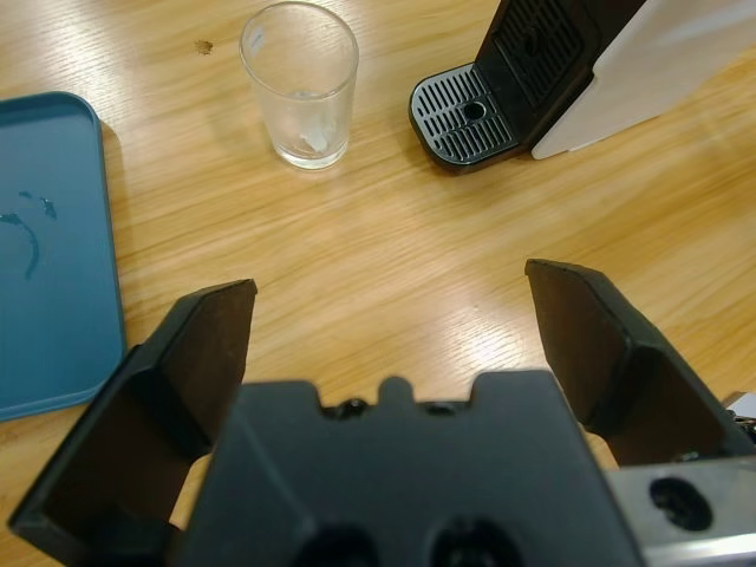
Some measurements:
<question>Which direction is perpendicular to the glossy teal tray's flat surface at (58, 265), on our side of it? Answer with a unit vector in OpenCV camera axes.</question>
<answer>x=0.12, y=-0.21, z=-0.97</answer>
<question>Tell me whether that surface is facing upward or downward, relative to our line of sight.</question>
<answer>upward</answer>
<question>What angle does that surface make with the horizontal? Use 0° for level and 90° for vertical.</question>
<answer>1 deg</answer>
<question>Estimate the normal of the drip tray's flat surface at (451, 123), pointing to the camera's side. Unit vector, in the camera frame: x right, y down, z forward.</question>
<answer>x=0.11, y=-0.22, z=-0.97</answer>
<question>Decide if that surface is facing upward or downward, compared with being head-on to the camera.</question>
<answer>upward</answer>
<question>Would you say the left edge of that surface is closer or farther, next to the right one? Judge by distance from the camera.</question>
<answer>closer</answer>
